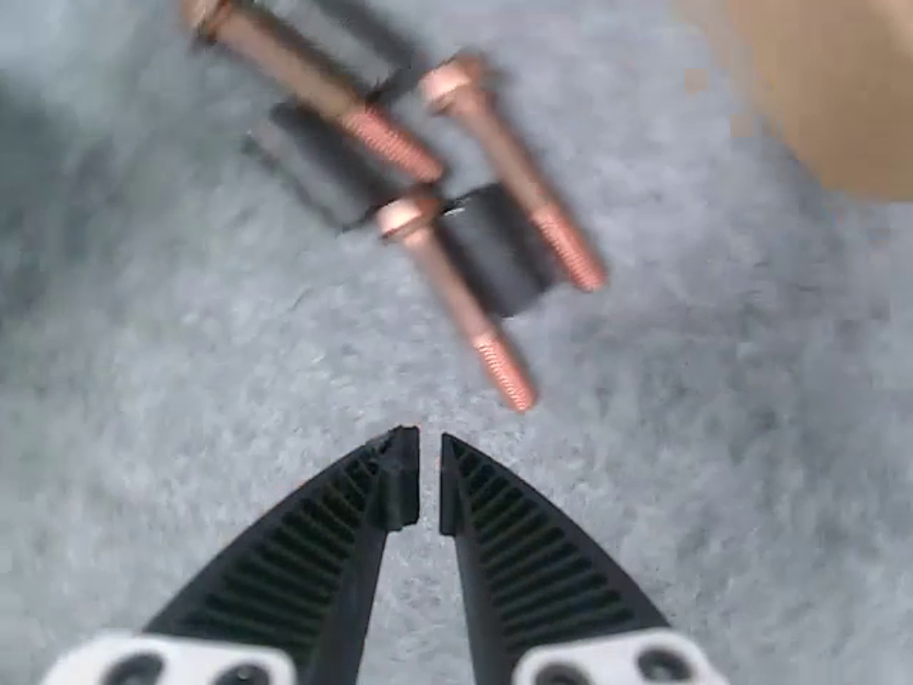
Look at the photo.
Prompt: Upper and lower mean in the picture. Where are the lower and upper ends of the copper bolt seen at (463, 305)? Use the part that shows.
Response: (531, 407) and (393, 201)

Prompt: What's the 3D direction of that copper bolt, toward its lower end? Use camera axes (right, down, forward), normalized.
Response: (0.53, 0.76, 0.37)

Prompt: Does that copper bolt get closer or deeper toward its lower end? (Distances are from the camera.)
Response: Deeper

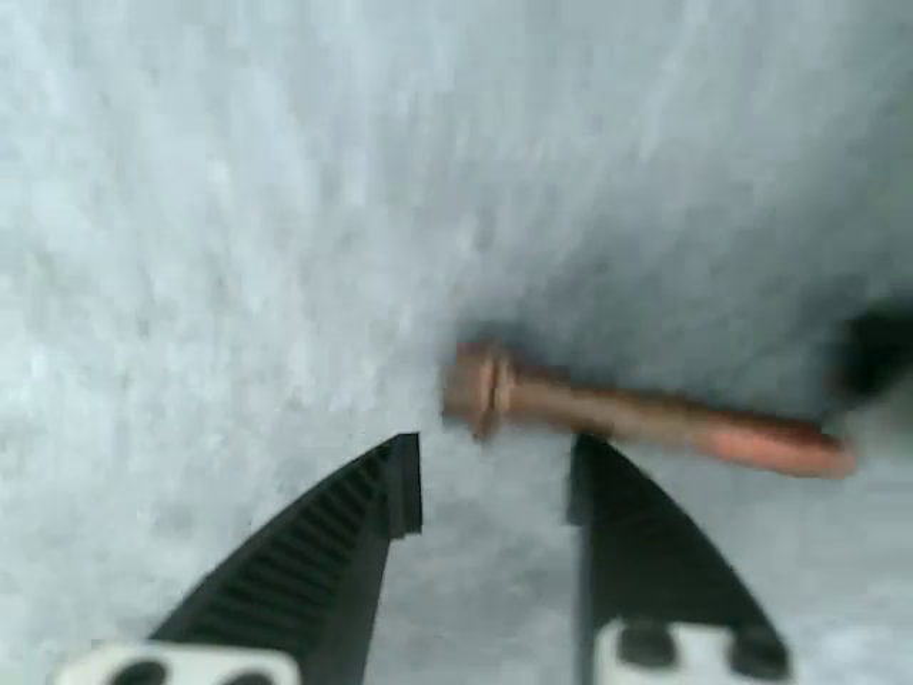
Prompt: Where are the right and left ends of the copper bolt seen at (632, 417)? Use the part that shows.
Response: (855, 457) and (446, 382)

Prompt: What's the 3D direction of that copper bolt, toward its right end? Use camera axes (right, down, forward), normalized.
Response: (0.98, 0.18, -0.04)

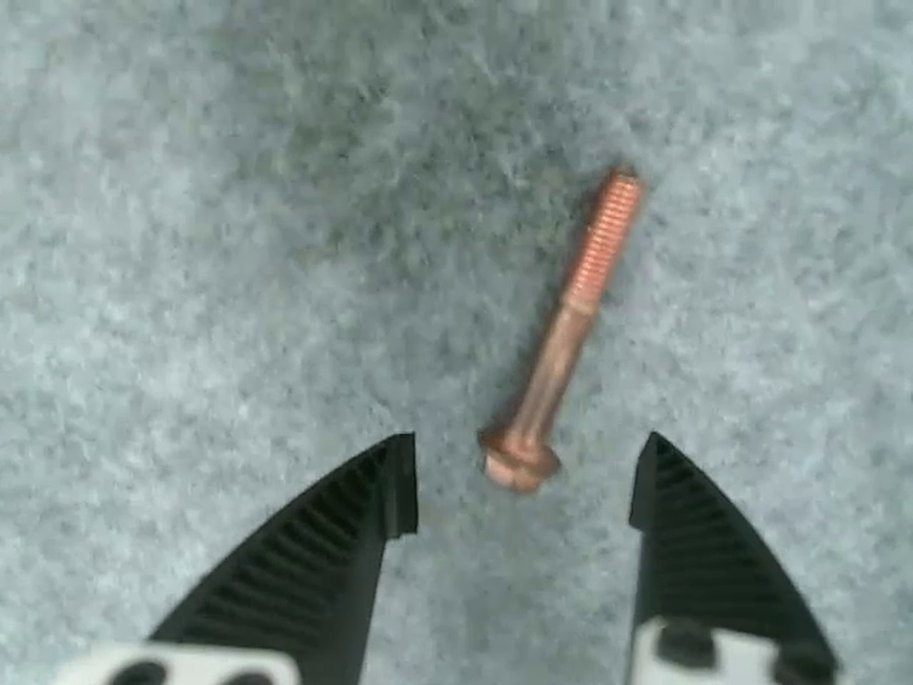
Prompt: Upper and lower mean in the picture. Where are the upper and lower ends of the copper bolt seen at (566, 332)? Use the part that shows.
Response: (632, 172) and (503, 485)

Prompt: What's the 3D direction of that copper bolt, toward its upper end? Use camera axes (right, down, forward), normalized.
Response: (0.33, -0.91, -0.27)

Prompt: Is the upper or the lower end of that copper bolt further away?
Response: Lower

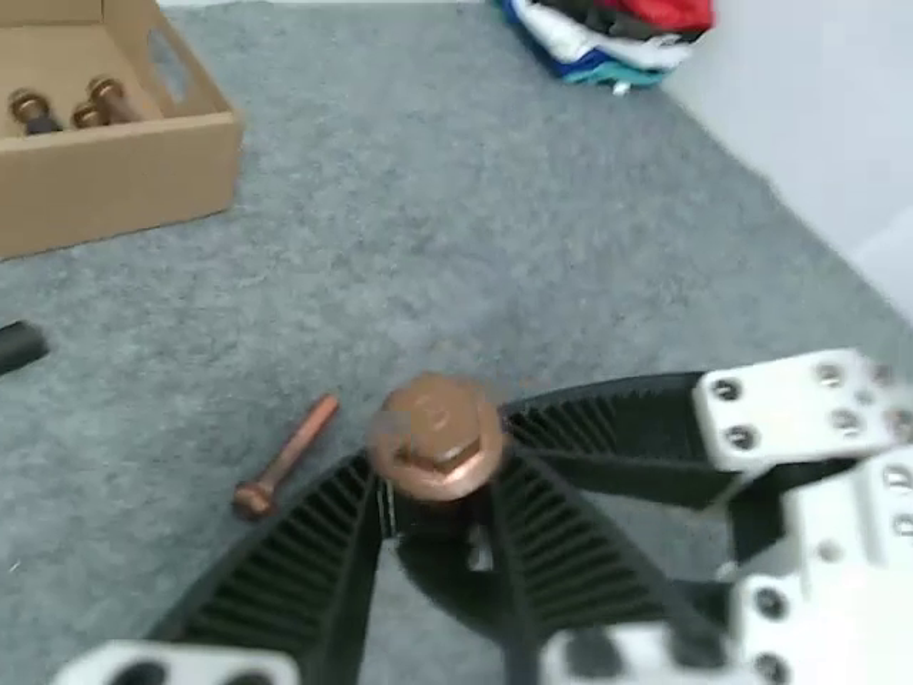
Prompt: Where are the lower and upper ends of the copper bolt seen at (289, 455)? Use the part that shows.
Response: (241, 516) and (334, 397)

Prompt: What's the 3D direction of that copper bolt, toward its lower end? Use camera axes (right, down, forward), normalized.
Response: (-0.35, 0.57, -0.74)

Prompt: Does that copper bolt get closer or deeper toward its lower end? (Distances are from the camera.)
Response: Closer

